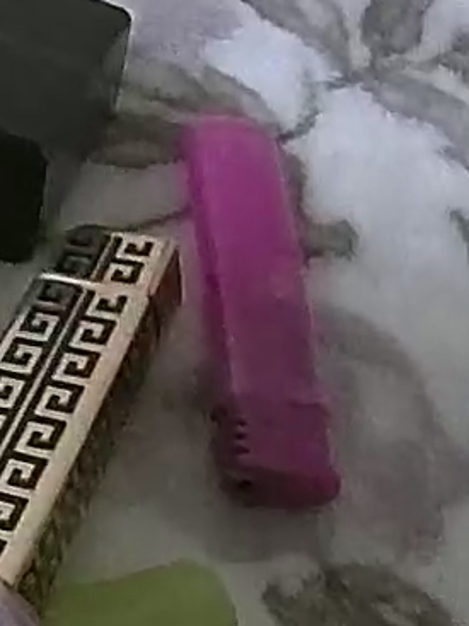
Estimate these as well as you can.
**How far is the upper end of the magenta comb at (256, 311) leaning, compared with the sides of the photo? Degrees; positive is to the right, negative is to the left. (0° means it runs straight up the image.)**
-8

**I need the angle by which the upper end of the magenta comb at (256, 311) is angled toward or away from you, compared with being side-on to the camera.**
Away by 38 degrees

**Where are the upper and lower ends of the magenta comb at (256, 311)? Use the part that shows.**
(221, 114) and (278, 510)

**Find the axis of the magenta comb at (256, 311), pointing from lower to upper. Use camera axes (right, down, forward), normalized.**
[-0.09, -0.80, 0.59]

